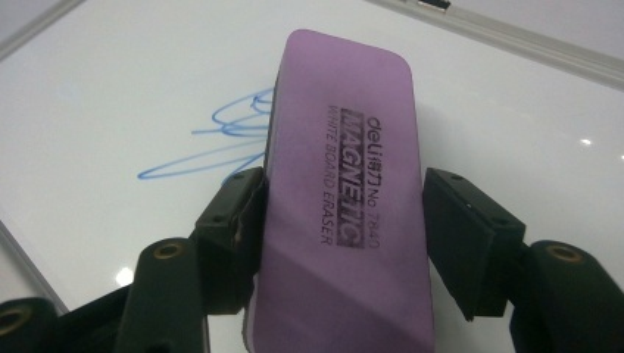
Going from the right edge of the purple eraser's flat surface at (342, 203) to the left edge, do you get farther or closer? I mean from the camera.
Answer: Closer.
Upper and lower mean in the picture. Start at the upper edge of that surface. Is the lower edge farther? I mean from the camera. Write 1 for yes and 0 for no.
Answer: 0
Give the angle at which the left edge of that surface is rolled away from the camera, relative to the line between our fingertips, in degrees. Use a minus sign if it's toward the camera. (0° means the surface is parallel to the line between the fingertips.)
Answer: -10
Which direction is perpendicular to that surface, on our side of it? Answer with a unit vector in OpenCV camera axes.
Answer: (0.17, -0.39, -0.90)
